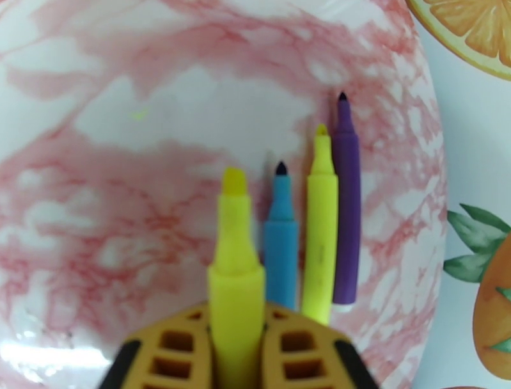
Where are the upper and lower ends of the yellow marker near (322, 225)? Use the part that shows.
(321, 125) and (313, 324)

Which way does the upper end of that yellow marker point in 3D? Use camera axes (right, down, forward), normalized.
[0.03, -1.00, 0.05]

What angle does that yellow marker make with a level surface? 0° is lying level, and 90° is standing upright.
3 deg

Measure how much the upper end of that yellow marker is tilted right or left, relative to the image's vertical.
right by 2 deg

